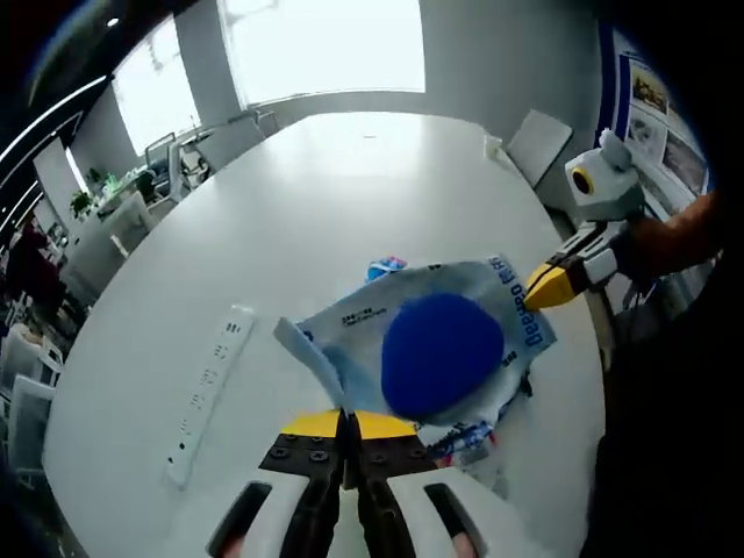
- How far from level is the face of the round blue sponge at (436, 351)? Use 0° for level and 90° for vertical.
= 24°
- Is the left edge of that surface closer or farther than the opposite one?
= closer
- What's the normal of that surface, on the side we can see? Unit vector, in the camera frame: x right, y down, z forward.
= x=0.21, y=-0.37, z=-0.91
